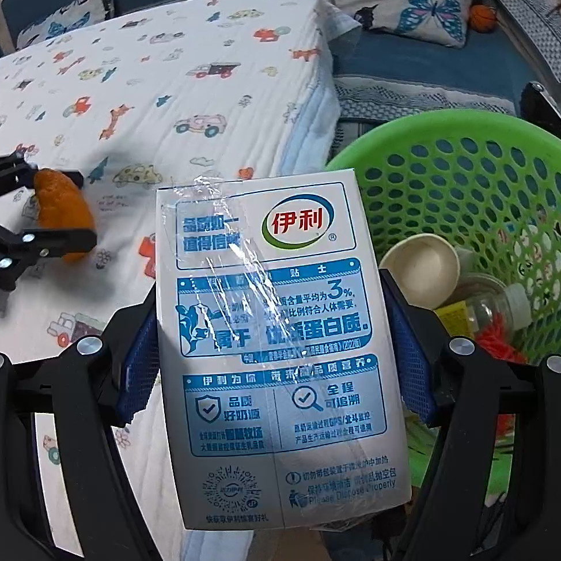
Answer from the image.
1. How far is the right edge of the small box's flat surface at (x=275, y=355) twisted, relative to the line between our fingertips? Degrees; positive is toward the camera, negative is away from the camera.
0
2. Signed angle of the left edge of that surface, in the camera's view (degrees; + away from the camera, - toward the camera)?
-1
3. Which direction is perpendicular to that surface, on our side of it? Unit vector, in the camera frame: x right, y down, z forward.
(0.02, -0.23, -0.97)
